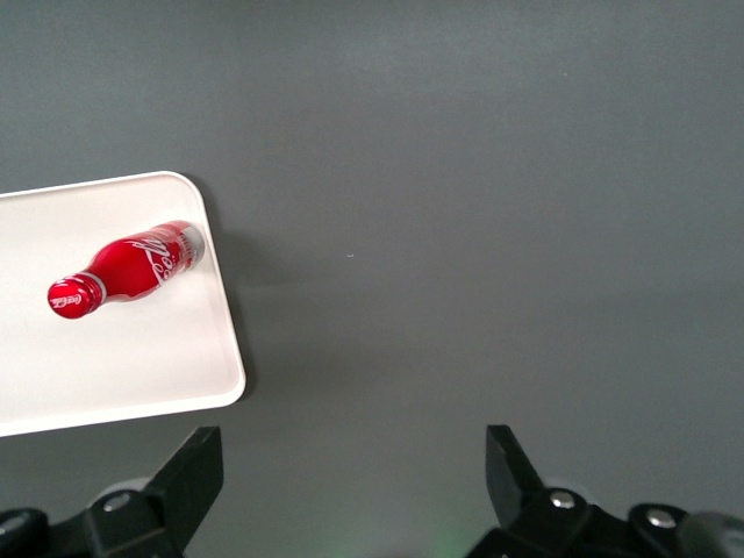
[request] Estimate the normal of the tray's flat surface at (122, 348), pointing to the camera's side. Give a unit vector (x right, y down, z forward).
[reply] x=0.03, y=0.25, z=-0.97
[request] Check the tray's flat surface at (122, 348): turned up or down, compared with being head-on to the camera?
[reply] down
